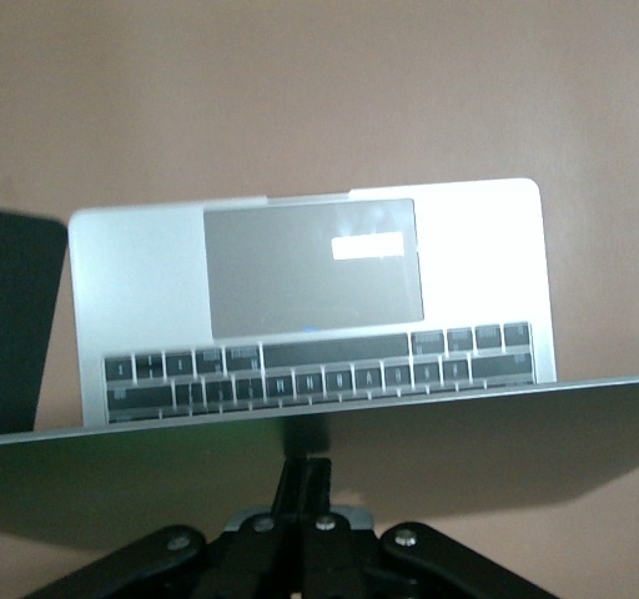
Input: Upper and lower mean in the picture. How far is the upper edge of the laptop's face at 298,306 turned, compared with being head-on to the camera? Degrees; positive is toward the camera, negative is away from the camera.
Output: -3
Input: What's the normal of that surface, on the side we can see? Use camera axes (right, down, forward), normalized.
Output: x=0.01, y=-0.06, z=-1.00
